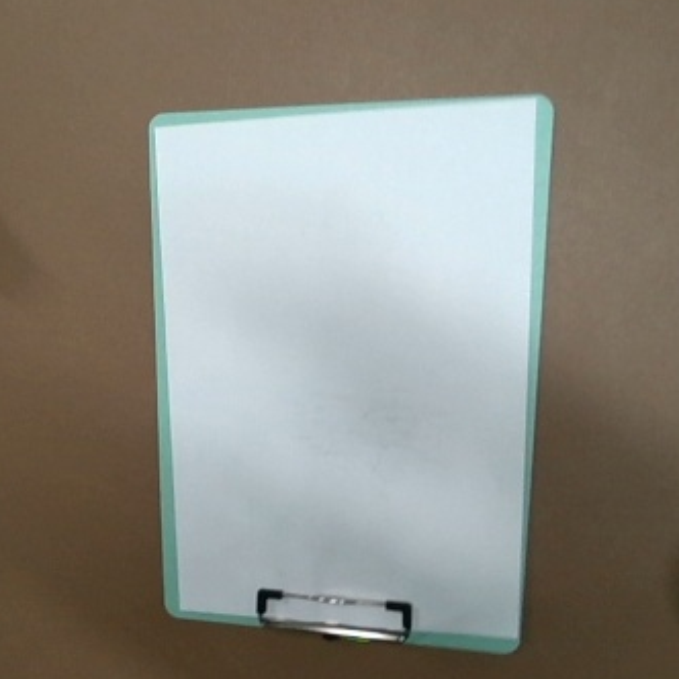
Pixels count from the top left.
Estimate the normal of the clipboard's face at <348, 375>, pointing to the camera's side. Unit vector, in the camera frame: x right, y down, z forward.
[-0.18, 0.08, -0.98]

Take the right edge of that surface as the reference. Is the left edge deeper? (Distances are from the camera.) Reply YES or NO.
YES

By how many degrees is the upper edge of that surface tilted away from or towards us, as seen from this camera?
7 degrees towards

